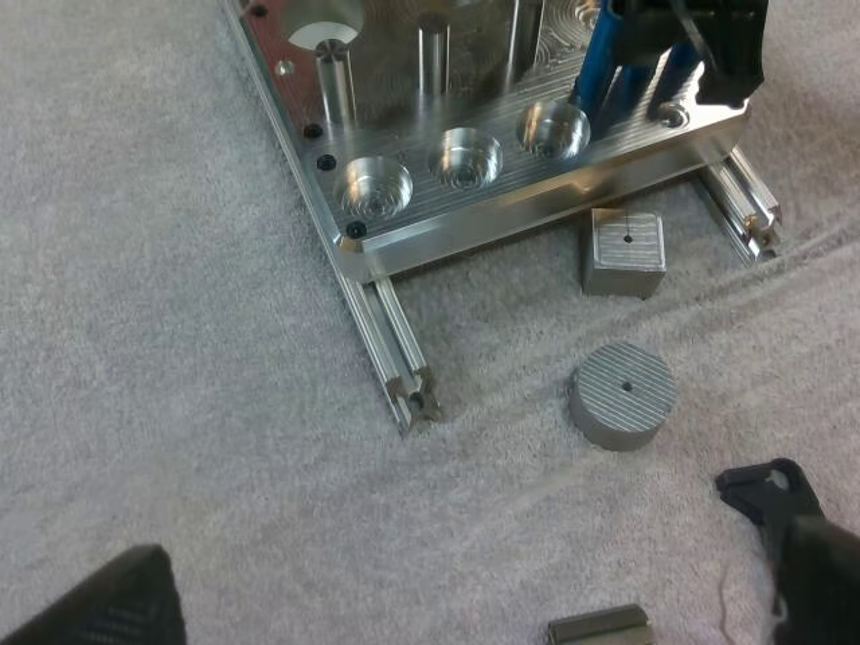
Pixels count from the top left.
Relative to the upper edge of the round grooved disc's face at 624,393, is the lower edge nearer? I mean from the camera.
yes
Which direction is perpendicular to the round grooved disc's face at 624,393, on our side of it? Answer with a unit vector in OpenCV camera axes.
x=0.00, y=-0.47, z=-0.88
